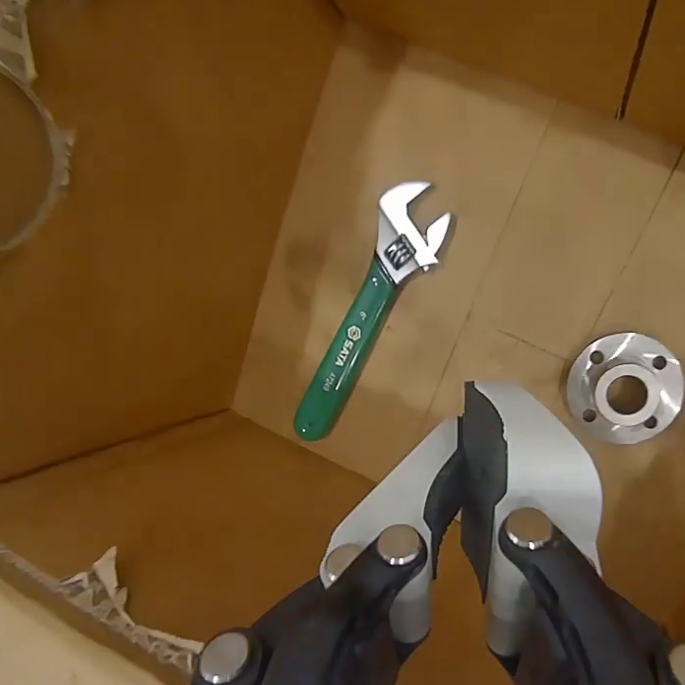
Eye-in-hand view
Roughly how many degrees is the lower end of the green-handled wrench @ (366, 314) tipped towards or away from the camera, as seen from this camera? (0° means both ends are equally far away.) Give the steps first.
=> Ends: lower (306, 440); upper (430, 183)
Axis, upper to lower (right, down, forward): (-0.41, 0.87, 0.28)
Result: 13 degrees away from the camera
